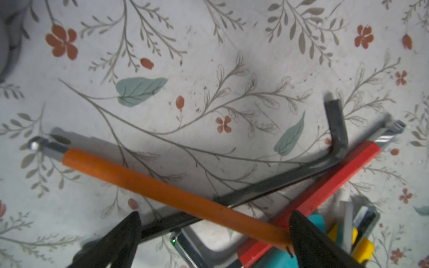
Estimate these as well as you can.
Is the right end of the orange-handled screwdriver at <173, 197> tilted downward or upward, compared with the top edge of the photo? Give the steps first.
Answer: Ends: right <294, 244>; left <29, 140>
Result: Down.
